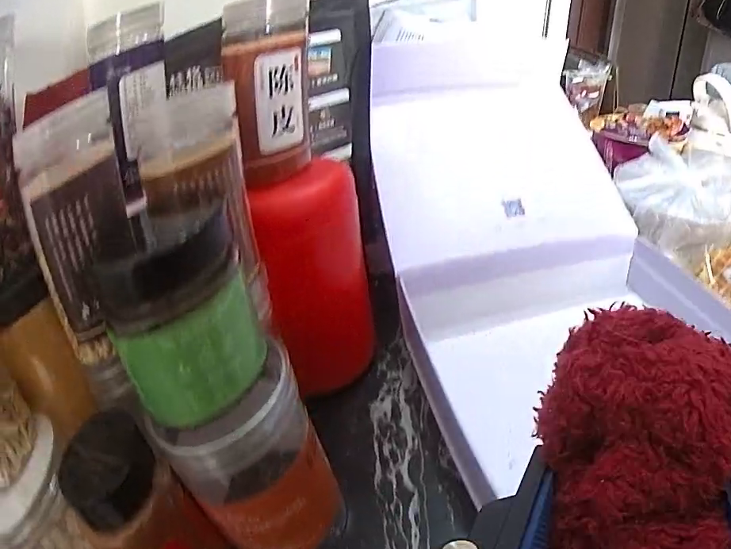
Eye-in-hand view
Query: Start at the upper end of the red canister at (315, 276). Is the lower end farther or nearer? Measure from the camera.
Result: Farther
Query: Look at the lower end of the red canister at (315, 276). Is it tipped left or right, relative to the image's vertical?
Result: Right
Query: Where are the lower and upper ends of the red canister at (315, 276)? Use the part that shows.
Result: (341, 389) and (300, 161)
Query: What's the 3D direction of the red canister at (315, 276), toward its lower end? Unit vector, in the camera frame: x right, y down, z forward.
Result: [0.14, 0.90, 0.42]
